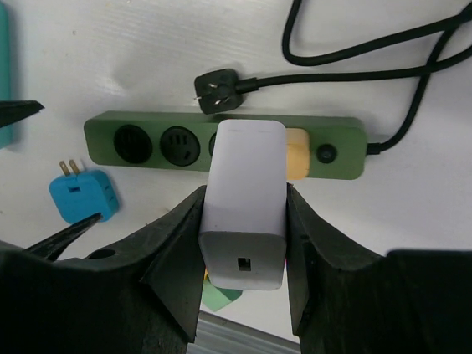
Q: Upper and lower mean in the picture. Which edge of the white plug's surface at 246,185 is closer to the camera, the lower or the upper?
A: the lower edge
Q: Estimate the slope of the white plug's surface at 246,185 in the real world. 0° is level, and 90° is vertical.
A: 63 degrees
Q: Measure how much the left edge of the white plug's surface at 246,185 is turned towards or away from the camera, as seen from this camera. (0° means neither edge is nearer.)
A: 0 degrees
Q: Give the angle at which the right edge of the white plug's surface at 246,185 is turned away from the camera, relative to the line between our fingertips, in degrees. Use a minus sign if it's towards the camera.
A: 2
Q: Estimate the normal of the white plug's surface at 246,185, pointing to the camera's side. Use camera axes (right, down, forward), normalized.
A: [-0.03, -0.60, -0.80]
